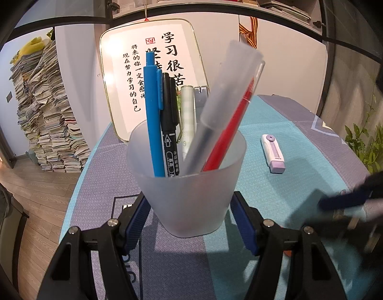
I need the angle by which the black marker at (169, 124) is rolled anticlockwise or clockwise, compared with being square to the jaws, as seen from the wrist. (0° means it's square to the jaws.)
Anticlockwise by 1°.
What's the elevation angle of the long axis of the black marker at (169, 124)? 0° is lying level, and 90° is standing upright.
63°.
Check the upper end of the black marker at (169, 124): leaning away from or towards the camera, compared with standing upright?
Away from the camera.
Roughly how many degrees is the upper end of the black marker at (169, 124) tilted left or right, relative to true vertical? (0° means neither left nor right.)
Right by 8°.
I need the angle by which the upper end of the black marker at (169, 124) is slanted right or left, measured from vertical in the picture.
Left by 1°.
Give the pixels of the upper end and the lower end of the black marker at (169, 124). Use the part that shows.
(169, 72) and (172, 176)
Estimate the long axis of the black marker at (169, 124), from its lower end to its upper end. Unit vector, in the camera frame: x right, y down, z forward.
[-0.01, -0.97, -0.23]
